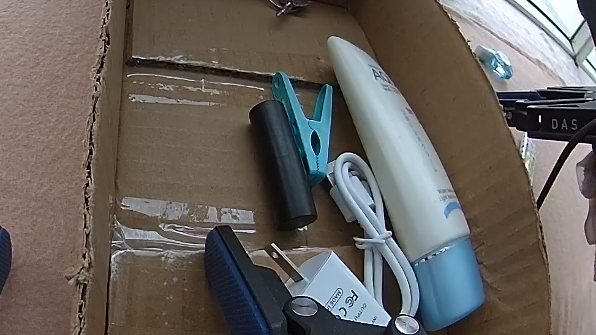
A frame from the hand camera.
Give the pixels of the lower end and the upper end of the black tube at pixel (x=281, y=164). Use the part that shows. (x=295, y=229) and (x=264, y=101)
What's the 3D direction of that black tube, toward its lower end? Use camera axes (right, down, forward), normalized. x=0.24, y=0.89, z=-0.39
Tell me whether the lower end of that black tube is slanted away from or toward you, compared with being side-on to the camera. toward
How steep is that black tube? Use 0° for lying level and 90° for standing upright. 0°
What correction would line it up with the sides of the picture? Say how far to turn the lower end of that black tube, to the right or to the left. turn it 13° left
